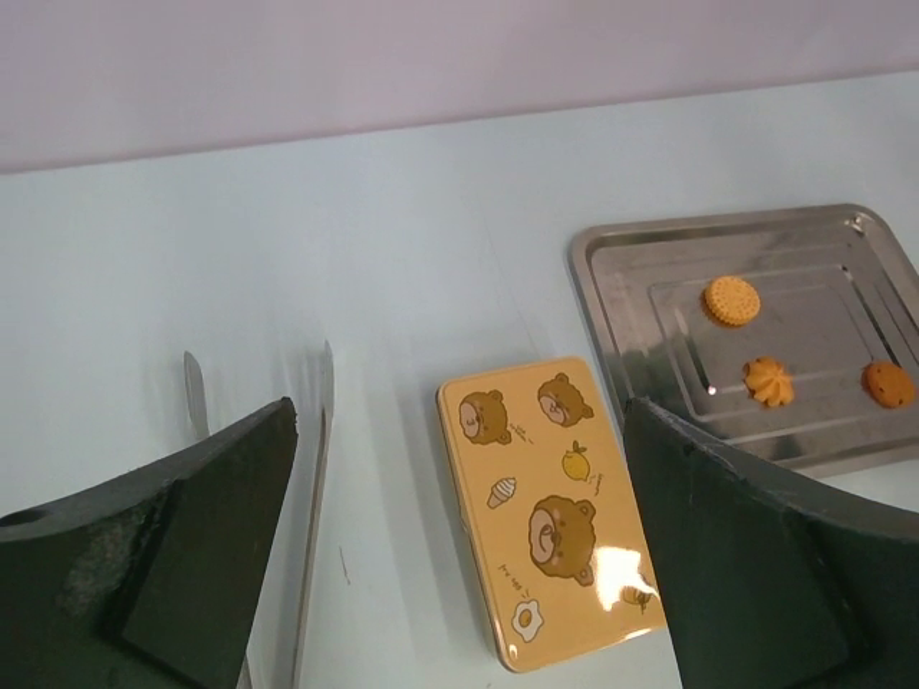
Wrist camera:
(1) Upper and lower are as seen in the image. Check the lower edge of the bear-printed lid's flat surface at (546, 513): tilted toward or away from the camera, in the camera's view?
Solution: toward the camera
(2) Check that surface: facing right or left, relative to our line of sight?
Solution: right
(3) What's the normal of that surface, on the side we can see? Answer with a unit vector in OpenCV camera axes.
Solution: [0.14, -0.42, -0.90]
